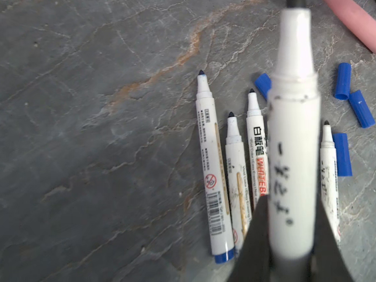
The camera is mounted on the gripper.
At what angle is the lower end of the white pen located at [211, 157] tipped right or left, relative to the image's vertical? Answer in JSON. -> {"direction": "right", "degrees": 7}
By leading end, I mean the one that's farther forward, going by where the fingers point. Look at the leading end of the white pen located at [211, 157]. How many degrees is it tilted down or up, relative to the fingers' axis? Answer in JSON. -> {"direction": "up", "degrees": 47}
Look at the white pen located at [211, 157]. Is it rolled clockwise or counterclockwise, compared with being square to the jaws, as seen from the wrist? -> Counterclockwise
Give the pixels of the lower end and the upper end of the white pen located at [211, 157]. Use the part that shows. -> [224, 262] and [201, 70]
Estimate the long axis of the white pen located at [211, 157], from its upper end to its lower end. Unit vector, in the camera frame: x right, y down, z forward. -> x=0.14, y=0.98, z=-0.13
